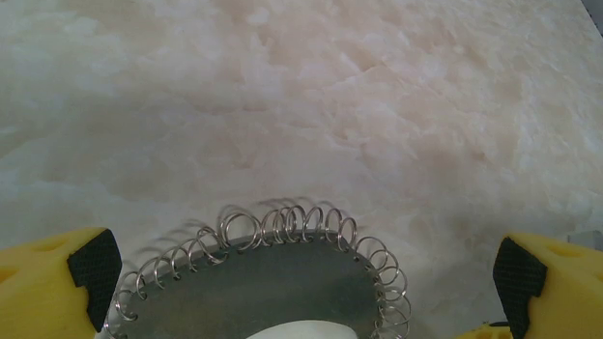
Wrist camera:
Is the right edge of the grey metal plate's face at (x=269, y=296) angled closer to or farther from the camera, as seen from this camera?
farther from the camera
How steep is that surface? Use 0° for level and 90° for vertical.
1°
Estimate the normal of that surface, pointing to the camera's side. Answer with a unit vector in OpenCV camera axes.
[0.41, -0.32, -0.85]
